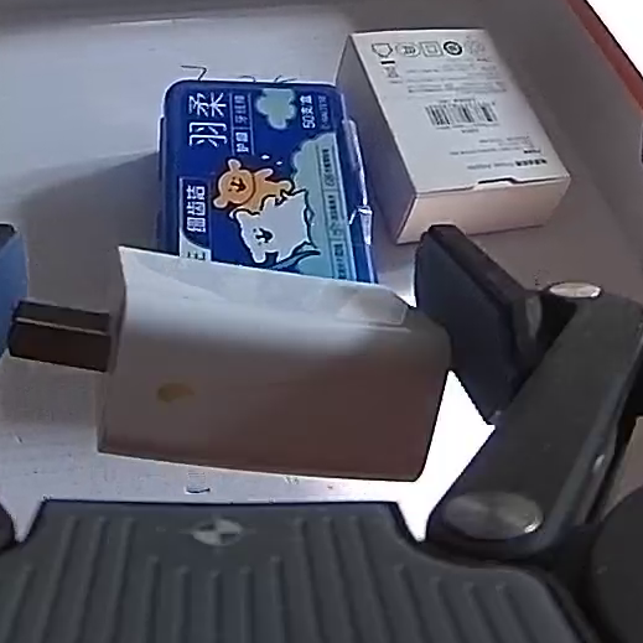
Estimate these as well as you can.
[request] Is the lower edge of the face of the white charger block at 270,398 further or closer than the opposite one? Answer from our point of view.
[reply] further
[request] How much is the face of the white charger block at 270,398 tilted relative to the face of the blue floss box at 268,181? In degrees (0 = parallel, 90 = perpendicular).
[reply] 57 degrees
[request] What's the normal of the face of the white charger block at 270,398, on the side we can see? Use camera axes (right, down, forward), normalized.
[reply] x=0.10, y=0.44, z=-0.89
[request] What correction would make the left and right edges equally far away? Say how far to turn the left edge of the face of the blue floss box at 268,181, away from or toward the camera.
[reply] turn it 8 degrees away from the camera
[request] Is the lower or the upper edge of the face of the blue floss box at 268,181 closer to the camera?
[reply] lower
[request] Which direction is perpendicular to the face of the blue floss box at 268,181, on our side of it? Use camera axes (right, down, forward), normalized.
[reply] x=0.15, y=-0.51, z=-0.85
